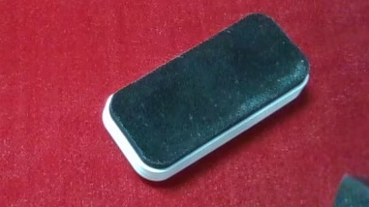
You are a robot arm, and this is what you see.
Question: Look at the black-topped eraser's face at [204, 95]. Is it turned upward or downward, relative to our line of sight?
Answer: up

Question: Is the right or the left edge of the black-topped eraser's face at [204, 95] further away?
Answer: right

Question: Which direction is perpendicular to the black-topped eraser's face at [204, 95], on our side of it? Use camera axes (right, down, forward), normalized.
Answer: x=0.20, y=-0.39, z=-0.90

